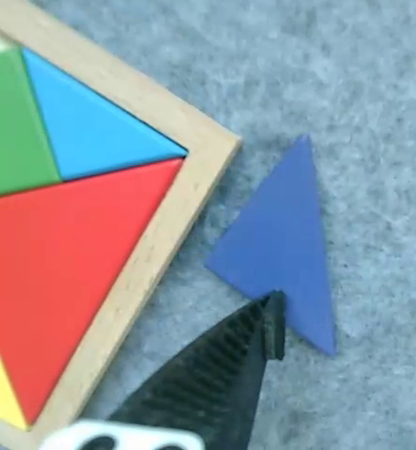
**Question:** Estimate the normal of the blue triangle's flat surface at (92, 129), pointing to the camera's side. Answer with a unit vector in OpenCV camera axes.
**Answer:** x=-0.24, y=0.18, z=-0.96

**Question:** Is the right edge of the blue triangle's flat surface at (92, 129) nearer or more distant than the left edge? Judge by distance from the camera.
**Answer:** nearer

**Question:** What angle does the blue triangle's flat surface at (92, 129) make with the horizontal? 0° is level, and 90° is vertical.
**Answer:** 1 deg

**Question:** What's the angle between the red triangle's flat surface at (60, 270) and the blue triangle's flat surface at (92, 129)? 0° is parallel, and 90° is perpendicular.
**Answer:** 1 deg

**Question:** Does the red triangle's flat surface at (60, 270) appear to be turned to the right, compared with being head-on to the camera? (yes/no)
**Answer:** no

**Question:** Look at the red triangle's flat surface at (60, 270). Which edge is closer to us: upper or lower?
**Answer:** the upper edge

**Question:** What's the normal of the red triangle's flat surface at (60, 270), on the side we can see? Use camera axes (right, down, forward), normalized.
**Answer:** x=-0.23, y=0.20, z=-0.95

